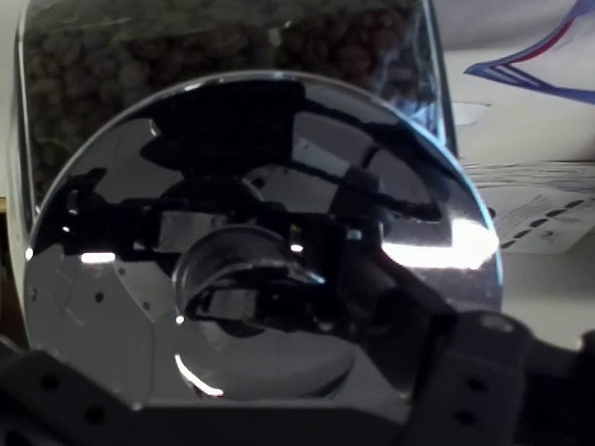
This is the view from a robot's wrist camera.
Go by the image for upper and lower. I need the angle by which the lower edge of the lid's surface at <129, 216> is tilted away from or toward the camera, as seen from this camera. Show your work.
Normal (right, down, forward): x=0.22, y=0.16, z=-0.96
Result: 9 deg away

